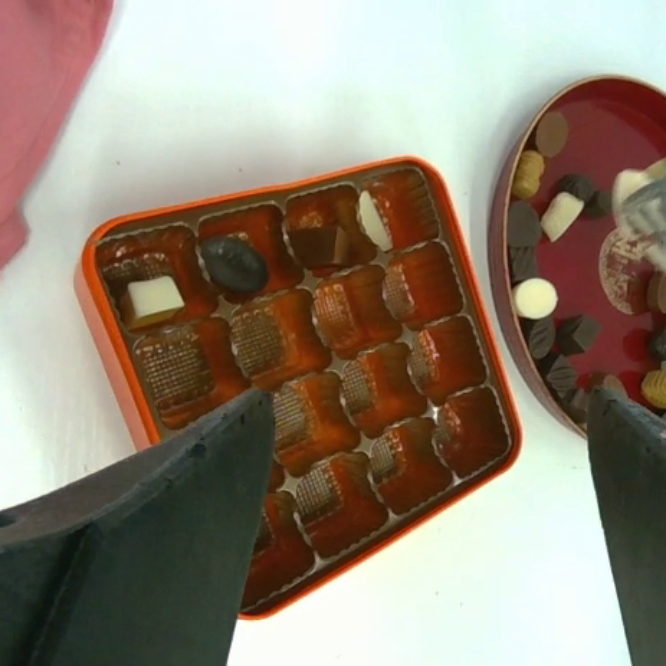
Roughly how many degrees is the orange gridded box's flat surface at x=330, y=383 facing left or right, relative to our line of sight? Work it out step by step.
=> Normal (right, down, forward): x=0.31, y=-0.03, z=-0.95
Result: 18° right
